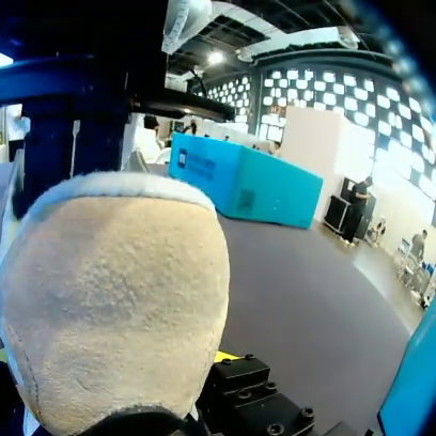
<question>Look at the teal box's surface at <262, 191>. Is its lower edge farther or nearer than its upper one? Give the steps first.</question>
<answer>Normal (right, down, forward): [0.48, 0.39, -0.78]
Result: farther</answer>
